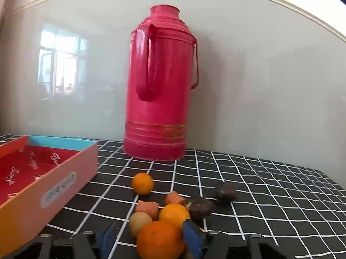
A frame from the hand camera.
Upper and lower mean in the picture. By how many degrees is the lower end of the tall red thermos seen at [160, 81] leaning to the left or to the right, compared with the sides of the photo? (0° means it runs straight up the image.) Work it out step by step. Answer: Ends: lower [156, 161]; upper [164, 4]
Result: 3° left
